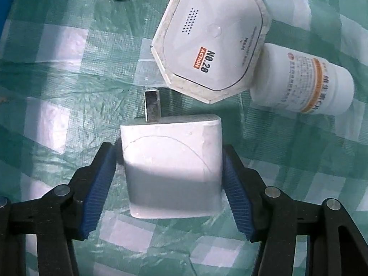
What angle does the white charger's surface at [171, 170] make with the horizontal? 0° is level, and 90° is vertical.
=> 1°
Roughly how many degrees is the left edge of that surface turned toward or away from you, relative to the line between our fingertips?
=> away from me by 4°
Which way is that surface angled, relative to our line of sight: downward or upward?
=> downward
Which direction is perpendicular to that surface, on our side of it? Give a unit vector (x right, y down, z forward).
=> [0.01, 0.21, -0.98]
